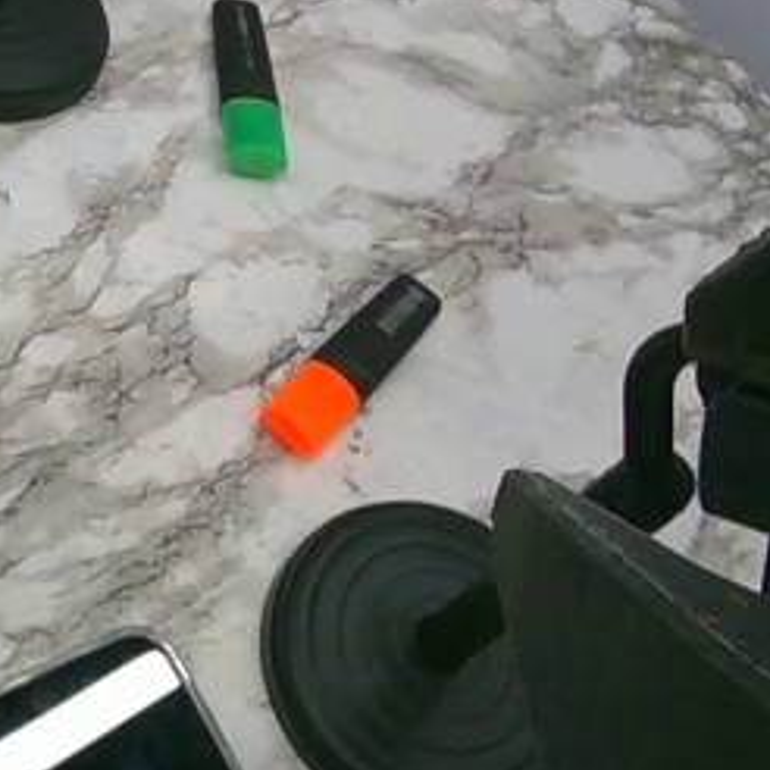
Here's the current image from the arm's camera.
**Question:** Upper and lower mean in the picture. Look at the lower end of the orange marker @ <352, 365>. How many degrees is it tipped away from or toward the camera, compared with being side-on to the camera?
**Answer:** 43 degrees toward

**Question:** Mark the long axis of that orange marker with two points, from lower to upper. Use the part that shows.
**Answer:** <278, 441> and <426, 288>

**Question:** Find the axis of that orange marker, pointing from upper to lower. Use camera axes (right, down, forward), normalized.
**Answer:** x=-0.49, y=0.54, z=-0.68

